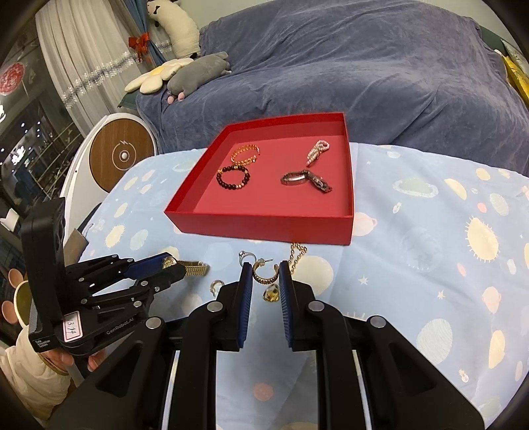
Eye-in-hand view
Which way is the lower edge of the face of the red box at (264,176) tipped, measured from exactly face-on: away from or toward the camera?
Toward
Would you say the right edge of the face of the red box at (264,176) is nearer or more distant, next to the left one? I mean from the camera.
Nearer
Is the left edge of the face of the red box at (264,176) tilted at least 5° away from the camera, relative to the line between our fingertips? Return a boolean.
True
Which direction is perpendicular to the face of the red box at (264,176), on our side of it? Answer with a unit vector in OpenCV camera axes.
x=-0.27, y=-0.61, z=-0.74
